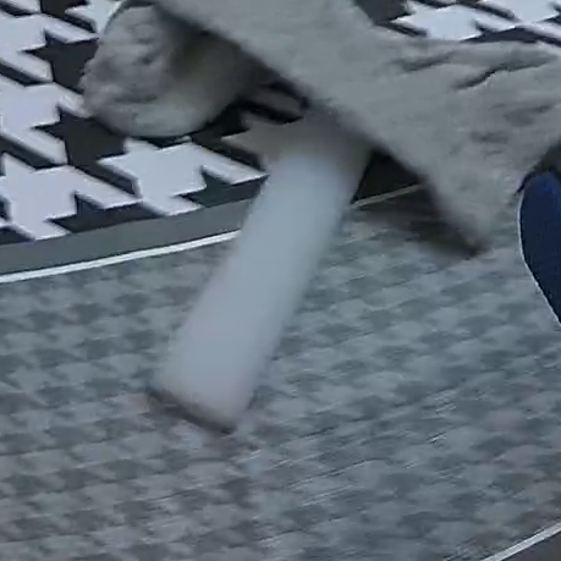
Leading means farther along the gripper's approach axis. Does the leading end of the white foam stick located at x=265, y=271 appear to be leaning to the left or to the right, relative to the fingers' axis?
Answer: To the right.
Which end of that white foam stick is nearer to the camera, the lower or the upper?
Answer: The lower end.
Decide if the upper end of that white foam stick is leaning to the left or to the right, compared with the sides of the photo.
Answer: To the right.
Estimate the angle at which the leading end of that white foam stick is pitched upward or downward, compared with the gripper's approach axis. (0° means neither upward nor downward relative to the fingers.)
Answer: Upward by 22 deg.
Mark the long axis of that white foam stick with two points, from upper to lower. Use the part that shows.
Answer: x=337, y=123 and x=187, y=415
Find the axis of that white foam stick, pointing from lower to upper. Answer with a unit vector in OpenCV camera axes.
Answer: (0.38, -0.80, 0.46)
